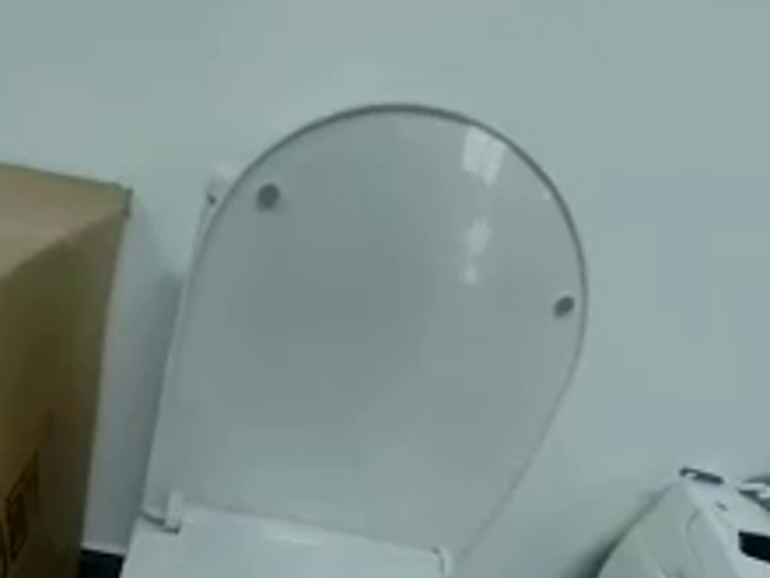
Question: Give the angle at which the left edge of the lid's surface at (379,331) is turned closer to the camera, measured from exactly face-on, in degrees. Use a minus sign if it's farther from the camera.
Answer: 15

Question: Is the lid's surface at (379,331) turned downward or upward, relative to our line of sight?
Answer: down

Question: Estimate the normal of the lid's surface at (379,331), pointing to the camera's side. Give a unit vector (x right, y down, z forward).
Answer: x=0.25, y=0.18, z=-0.95

